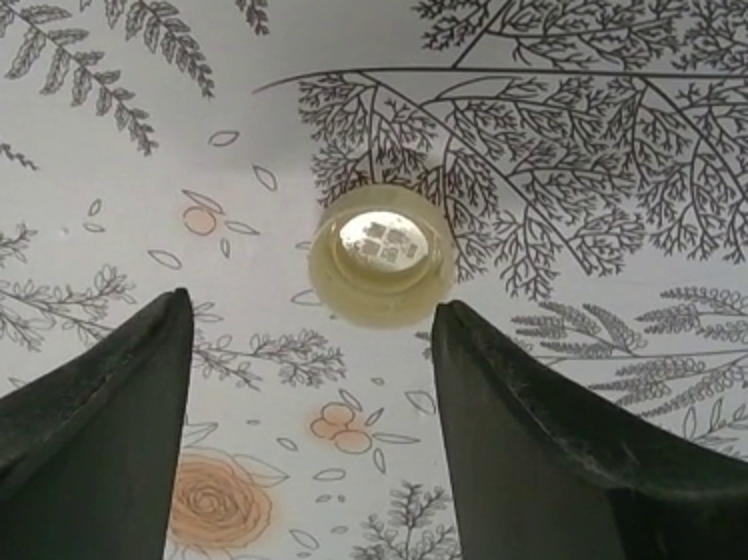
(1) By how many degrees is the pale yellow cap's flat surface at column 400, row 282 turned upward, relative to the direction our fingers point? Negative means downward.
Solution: 20
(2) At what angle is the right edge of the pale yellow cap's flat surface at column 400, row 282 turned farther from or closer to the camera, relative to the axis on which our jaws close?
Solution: 6° closer to the camera
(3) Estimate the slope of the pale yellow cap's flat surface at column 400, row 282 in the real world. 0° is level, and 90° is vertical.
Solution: 2°
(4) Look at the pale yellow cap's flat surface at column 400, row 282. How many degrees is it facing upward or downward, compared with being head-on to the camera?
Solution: 35° downward
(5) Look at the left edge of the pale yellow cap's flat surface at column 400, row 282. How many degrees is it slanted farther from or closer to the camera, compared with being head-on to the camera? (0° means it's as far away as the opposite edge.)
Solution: 2° farther from the camera
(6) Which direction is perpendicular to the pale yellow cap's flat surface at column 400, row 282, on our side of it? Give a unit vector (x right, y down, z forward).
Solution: x=-0.06, y=0.57, z=-0.82
